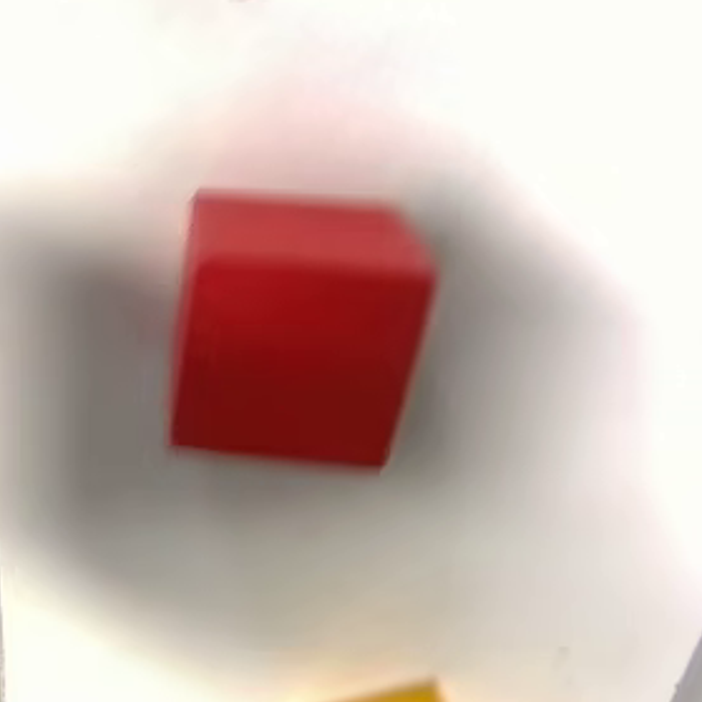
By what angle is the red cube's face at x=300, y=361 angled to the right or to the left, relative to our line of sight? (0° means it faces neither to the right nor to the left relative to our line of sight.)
Right by 6°.
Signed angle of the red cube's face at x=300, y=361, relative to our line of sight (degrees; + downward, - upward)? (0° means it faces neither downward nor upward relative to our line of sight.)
25
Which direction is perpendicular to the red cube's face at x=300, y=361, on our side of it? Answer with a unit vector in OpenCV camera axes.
x=0.13, y=0.42, z=-0.90
